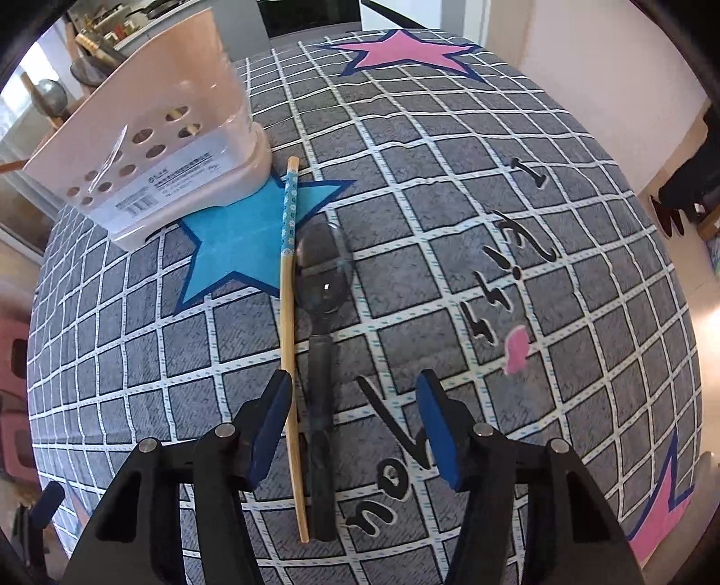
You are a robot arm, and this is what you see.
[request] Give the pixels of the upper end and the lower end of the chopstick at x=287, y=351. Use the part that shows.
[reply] x=293, y=156 and x=305, y=542
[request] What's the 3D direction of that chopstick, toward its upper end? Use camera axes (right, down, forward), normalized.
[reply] [-0.08, -0.93, 0.35]
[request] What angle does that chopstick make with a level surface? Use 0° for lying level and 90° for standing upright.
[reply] 1 degree
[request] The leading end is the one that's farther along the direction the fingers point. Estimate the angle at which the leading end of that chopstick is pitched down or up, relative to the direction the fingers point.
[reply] Up by 58 degrees
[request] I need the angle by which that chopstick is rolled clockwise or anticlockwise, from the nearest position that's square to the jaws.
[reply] Anticlockwise by 5 degrees
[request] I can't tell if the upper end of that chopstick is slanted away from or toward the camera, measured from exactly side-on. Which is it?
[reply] Away from the camera
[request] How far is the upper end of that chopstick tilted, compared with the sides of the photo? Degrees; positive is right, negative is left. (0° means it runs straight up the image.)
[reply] -2
